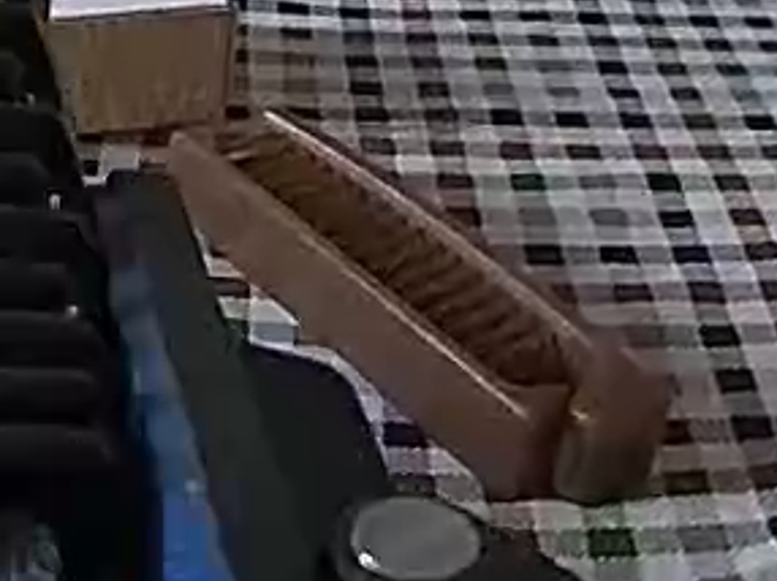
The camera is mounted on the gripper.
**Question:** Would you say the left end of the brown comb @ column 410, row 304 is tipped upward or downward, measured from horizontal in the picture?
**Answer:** Up.

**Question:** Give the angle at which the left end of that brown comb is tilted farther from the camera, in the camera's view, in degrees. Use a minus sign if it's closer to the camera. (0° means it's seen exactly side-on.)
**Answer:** 37

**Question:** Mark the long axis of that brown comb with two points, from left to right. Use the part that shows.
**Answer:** column 182, row 122 and column 638, row 483

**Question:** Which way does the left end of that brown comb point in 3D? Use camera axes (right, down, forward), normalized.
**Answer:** x=-0.62, y=-0.50, z=0.60

